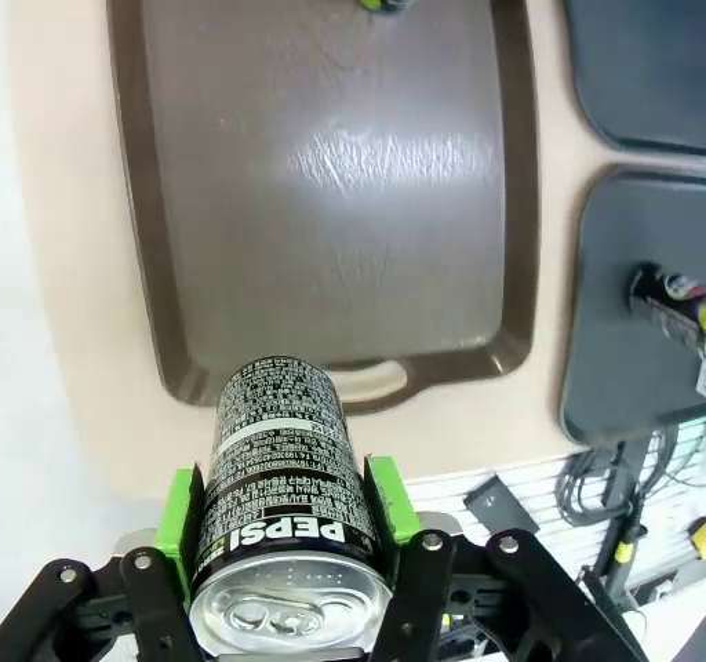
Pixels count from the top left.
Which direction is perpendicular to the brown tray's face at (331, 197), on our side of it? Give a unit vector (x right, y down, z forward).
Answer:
[0.15, 0.36, -0.92]
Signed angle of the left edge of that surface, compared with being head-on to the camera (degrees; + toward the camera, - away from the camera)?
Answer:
7
